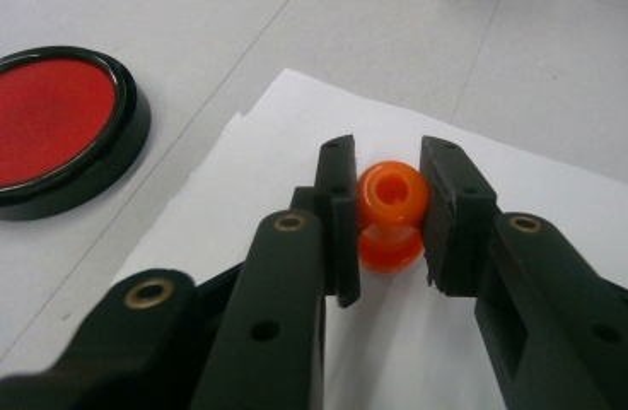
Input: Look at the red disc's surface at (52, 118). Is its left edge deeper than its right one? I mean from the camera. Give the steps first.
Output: Normal (right, down, forward): [-0.13, -0.45, -0.89]
Result: Yes
